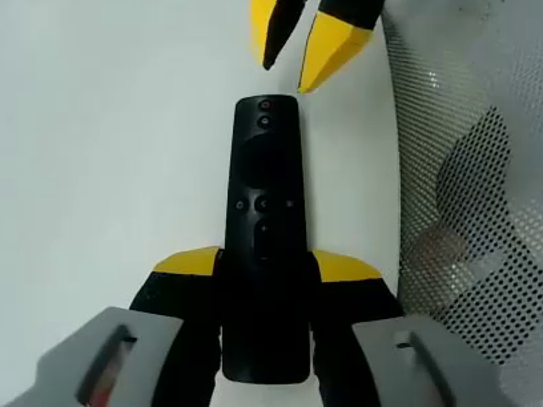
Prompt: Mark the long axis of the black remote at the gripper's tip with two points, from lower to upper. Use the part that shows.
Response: column 269, row 383 and column 264, row 96

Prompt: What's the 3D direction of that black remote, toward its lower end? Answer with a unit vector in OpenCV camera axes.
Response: (0.03, 0.94, -0.35)

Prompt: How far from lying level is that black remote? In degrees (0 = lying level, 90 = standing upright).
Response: 2 deg

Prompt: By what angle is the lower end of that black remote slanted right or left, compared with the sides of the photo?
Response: right by 1 deg

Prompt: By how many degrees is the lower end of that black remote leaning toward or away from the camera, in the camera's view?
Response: toward by 17 deg

